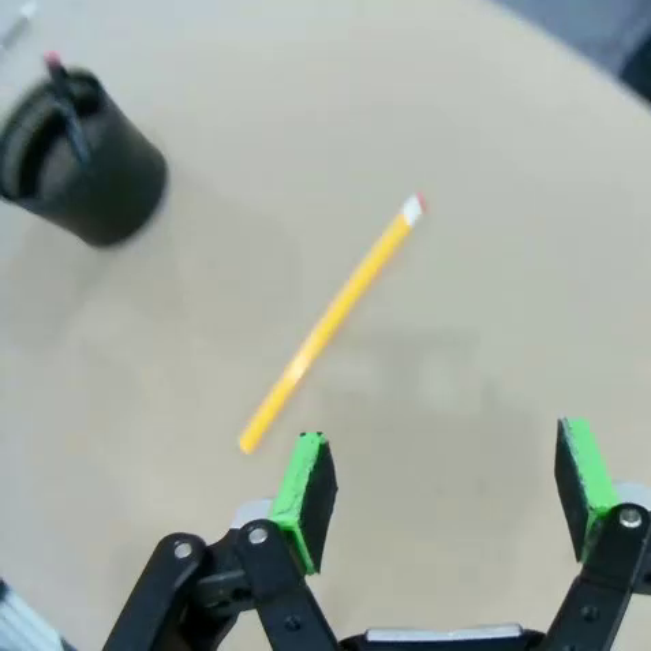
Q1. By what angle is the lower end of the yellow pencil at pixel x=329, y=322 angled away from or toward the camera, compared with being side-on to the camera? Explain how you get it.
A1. Ends: lower x=242, y=450; upper x=422, y=198
Axis, upper to lower (right, down, forward): [-0.58, 0.81, -0.04]
Result: toward the camera by 3 degrees

